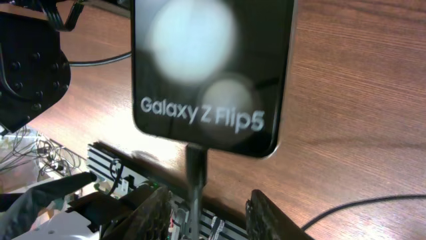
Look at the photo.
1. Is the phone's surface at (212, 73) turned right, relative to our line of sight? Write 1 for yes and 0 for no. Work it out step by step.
Normal (right, down, forward): [-0.36, 0.17, -0.92]
Result: 0
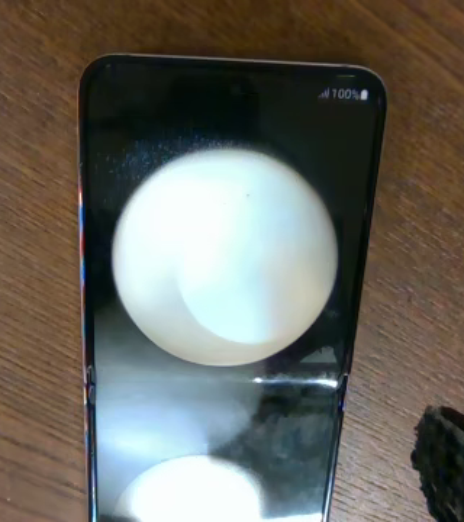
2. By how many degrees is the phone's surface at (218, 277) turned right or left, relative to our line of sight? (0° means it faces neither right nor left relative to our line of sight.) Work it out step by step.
Normal (right, down, forward): [0.08, 0.28, -0.96]
Result: right by 3 degrees
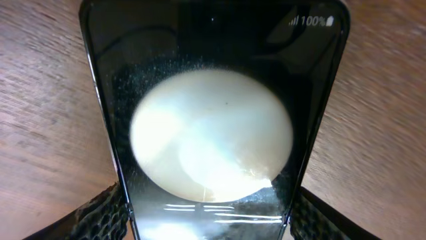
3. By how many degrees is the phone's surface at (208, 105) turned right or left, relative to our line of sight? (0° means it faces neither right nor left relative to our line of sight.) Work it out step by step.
Normal (right, down, forward): [-0.01, 0.44, -0.90]
Result: left by 2 degrees
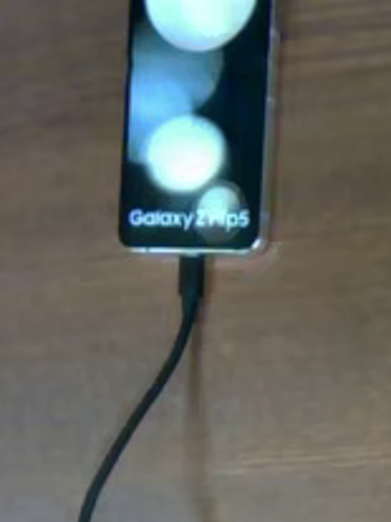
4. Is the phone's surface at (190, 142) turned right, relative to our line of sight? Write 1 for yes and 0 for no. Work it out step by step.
Normal (right, down, forward): [-0.59, -0.21, -0.78]
Result: 0
